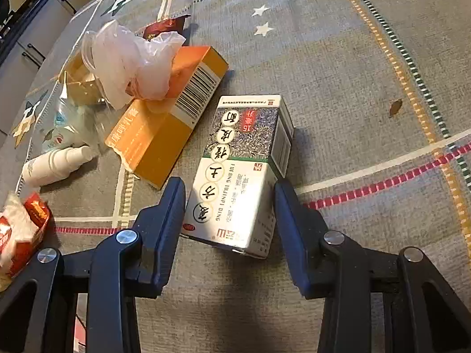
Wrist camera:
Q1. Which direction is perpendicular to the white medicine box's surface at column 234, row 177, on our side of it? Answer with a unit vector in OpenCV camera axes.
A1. x=-0.34, y=-0.33, z=-0.88

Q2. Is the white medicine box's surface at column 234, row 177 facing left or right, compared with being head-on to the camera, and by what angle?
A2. Left by 21 degrees

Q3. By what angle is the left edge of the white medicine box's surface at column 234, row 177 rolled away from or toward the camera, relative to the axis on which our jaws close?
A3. Away from the camera by 22 degrees

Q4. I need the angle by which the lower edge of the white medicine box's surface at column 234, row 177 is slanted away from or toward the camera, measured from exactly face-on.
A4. Toward the camera by 21 degrees

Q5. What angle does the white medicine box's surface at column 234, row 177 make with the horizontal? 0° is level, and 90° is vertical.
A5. 4 degrees

